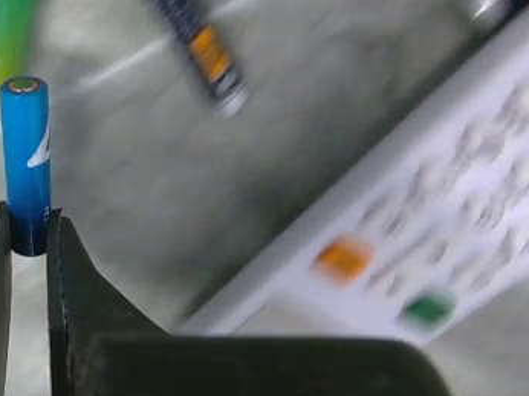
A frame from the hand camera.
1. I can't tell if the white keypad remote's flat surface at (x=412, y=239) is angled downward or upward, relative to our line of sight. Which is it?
Down
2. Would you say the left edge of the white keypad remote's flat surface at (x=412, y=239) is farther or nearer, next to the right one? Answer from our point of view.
Nearer
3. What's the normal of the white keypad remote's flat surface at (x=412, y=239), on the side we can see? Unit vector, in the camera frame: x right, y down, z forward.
[0.15, 0.57, -0.81]
